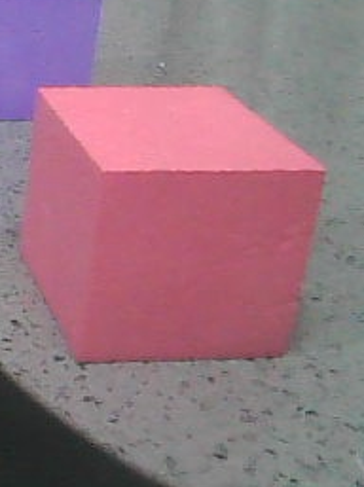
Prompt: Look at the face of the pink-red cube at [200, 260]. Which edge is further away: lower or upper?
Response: The lower edge.

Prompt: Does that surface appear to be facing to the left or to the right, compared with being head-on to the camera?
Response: To the right.

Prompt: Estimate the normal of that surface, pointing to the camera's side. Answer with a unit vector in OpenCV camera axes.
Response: x=0.36, y=0.51, z=-0.79

